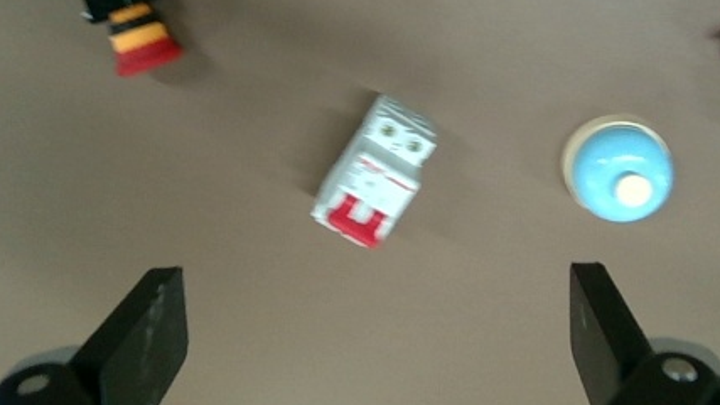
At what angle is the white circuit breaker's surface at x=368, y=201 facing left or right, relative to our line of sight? 1 degree left.
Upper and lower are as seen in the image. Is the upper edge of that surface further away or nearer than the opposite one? Nearer.
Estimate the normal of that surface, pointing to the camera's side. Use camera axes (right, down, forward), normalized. (-0.02, 0.37, -0.93)
